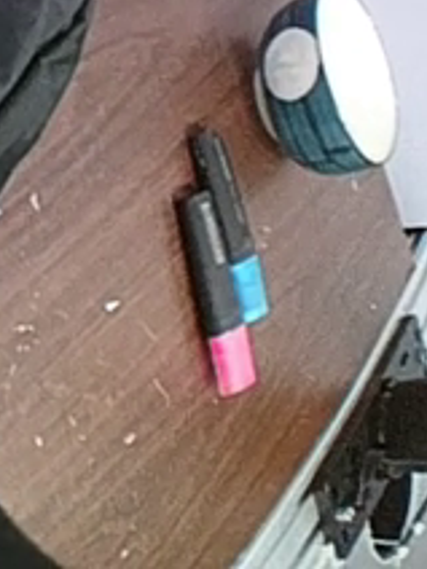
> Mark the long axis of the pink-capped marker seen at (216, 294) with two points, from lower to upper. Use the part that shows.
(238, 394) and (190, 196)
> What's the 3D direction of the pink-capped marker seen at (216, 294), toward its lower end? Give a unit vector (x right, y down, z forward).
(0.28, 0.95, 0.15)
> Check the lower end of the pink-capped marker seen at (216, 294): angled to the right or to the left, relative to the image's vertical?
right
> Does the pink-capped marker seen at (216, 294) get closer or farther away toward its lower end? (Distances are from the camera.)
farther away
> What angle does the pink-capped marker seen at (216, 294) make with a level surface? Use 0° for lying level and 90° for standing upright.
2°
